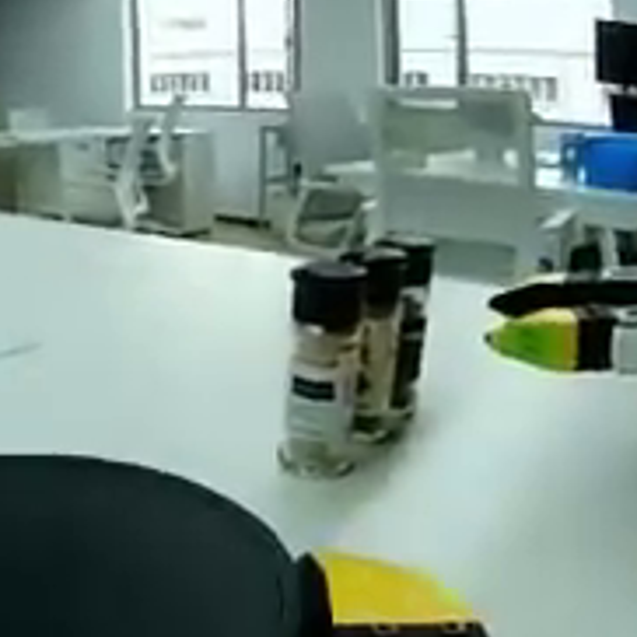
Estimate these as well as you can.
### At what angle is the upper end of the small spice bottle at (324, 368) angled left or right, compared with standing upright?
1° left

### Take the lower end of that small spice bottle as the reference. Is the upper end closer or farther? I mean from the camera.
closer

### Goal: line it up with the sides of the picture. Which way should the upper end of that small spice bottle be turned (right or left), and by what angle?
turn it 5° left

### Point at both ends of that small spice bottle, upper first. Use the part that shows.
(331, 261) and (311, 475)

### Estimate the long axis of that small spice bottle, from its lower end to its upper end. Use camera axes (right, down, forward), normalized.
x=0.06, y=-0.97, z=-0.25

